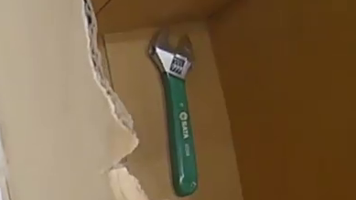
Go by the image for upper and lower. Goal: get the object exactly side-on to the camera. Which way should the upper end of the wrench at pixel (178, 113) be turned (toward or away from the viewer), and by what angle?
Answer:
turn it 15 degrees toward the viewer
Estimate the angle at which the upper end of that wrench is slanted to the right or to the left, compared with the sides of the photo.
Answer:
6 degrees to the left
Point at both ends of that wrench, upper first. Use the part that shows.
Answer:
(168, 27) and (185, 196)
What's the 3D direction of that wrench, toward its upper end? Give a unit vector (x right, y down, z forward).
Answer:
(-0.16, -0.95, 0.28)
